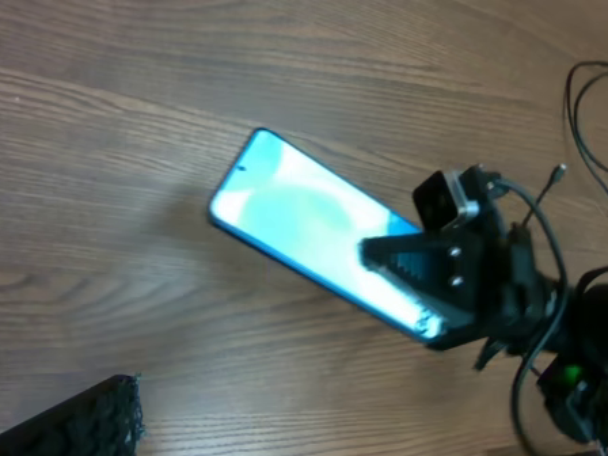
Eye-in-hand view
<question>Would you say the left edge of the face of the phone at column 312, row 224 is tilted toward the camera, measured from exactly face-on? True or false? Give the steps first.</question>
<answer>Normal (right, down, forward): x=0.40, y=-0.34, z=-0.85
Result: true</answer>
